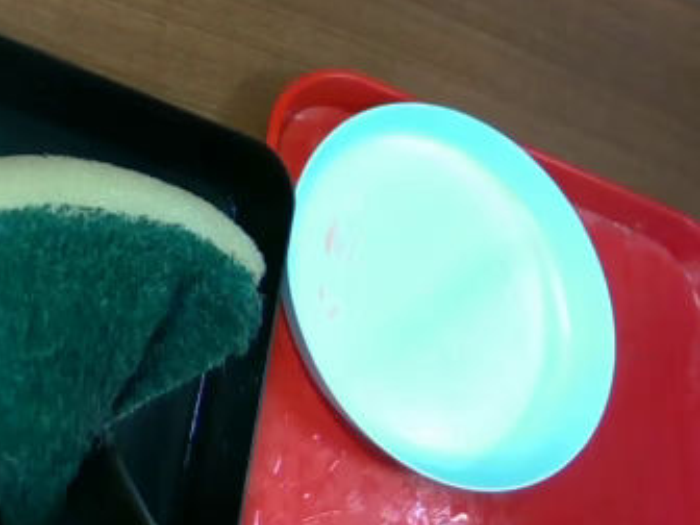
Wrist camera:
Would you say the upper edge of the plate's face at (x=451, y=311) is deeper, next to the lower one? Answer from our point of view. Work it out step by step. Normal (right, down, forward): [0.61, -0.20, -0.77]
Result: yes
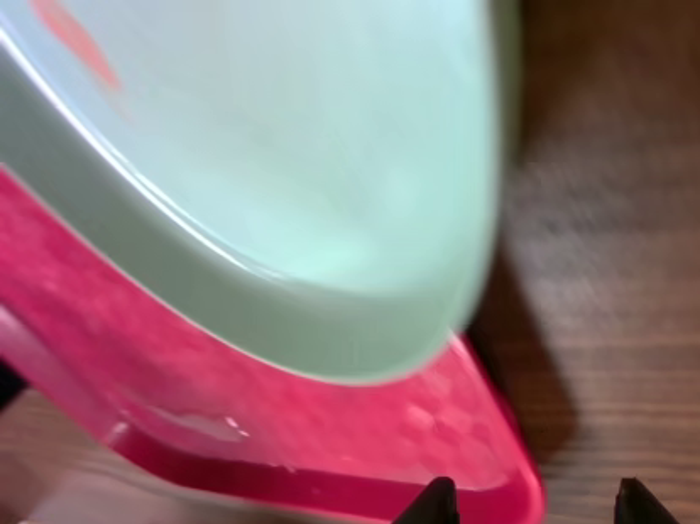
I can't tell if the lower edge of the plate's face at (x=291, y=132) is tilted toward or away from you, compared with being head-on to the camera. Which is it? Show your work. Normal (right, down, forward): [-0.57, 0.54, -0.62]
Result: away
